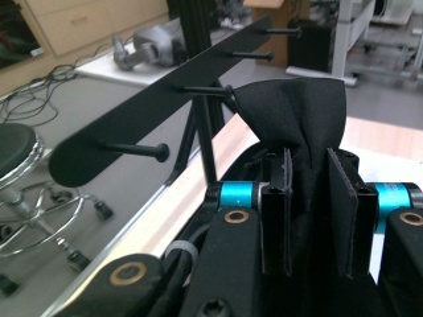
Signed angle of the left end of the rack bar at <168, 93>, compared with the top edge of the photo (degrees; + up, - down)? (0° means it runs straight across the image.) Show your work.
Ends: left <50, 176>; right <271, 22>
Result: -35
